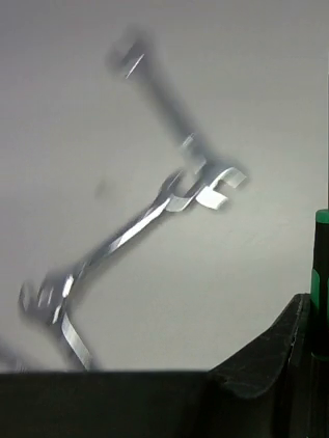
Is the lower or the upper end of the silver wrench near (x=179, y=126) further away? Upper
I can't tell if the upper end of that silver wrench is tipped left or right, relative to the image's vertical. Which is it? Left
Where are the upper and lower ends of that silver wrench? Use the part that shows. (x=122, y=39) and (x=228, y=200)
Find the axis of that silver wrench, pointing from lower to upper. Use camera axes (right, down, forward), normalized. x=-0.46, y=-0.79, z=0.40
